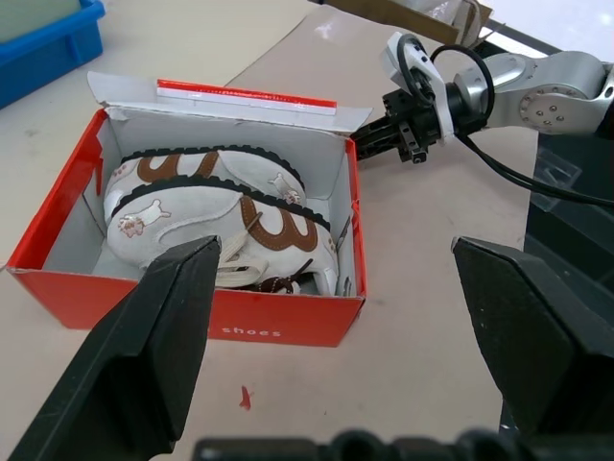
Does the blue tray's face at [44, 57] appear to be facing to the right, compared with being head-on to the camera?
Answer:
Yep.
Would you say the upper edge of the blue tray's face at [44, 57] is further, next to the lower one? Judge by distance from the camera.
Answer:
Nope.
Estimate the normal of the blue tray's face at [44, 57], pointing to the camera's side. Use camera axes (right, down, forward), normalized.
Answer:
x=0.88, y=0.47, z=-0.08
